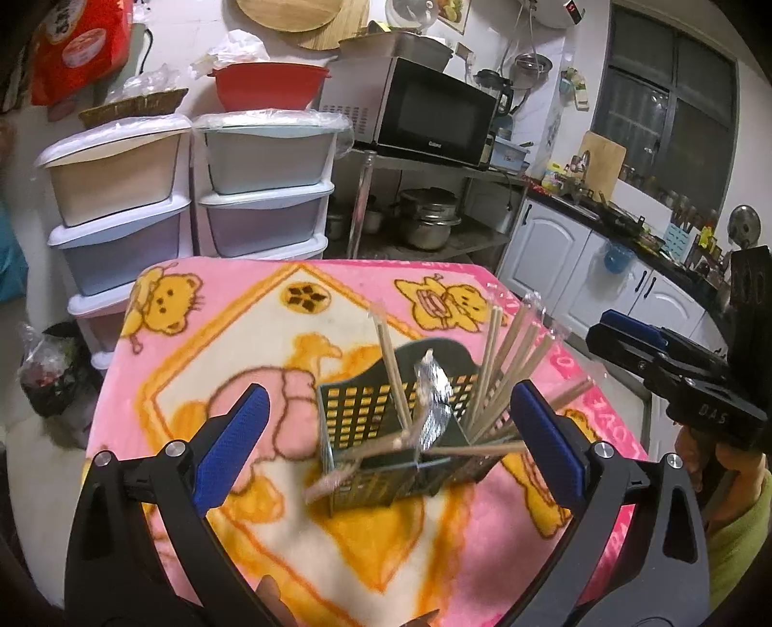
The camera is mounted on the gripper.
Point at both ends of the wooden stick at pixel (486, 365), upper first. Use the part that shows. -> (498, 305) and (471, 425)
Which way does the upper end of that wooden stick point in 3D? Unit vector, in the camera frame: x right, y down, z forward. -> [0.12, -0.97, -0.21]
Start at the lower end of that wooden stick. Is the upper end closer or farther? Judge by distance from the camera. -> Closer.
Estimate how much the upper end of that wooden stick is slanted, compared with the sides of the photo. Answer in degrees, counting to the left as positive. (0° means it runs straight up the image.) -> -13
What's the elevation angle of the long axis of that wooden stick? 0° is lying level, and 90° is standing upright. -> 65°.
